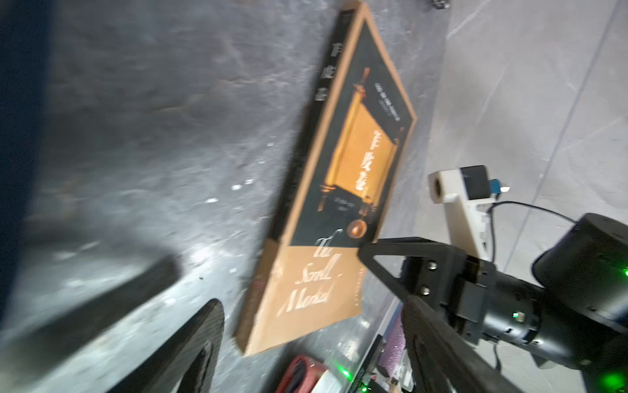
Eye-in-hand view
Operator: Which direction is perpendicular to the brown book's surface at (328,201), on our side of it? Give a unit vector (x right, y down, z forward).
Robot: (0.76, 0.26, -0.60)
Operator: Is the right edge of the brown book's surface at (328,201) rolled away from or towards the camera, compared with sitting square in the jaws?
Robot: away
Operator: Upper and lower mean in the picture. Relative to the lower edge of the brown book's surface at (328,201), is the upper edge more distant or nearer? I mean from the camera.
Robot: nearer
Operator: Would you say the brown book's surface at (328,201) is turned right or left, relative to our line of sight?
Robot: right
